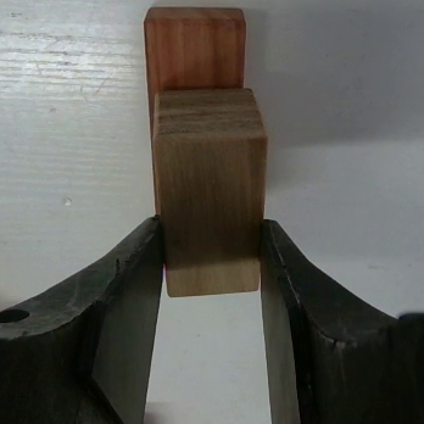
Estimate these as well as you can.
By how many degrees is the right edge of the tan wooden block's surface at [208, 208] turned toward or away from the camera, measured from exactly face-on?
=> 3 degrees away from the camera
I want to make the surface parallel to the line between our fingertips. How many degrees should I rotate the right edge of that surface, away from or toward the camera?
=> turn it 5 degrees toward the camera
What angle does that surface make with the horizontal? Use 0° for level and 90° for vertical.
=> 3 degrees
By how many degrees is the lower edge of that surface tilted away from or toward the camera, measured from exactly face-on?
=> 35 degrees away from the camera
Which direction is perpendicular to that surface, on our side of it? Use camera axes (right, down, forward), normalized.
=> x=0.05, y=0.58, z=-0.81
